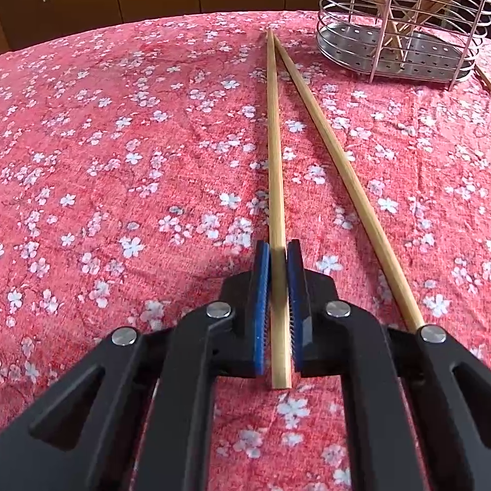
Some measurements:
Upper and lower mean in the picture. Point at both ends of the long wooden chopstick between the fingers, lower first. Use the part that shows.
(x=283, y=388) and (x=270, y=29)

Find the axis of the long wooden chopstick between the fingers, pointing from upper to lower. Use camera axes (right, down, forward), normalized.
[-0.02, 0.90, -0.43]

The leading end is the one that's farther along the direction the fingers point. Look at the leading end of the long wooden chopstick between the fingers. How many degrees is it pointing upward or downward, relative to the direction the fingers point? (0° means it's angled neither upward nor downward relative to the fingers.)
up by 36 deg

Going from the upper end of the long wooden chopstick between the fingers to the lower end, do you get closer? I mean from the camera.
yes

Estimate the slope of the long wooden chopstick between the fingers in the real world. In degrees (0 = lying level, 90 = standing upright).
0 deg

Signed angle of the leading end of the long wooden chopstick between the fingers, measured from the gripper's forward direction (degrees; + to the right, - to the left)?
-2

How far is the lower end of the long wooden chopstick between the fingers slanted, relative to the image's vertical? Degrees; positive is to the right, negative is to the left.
2

